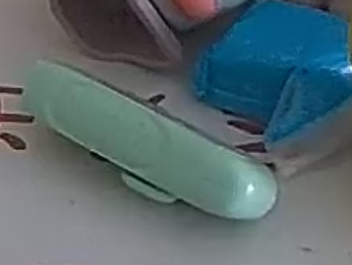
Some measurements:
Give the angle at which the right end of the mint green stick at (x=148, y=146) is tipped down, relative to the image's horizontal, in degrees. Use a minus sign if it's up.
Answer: 29
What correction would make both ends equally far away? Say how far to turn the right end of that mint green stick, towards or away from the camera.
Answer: turn it 22° away from the camera
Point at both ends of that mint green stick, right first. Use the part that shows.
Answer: (x=271, y=212) and (x=27, y=78)
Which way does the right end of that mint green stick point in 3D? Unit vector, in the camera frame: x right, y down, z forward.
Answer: (0.82, 0.44, -0.36)
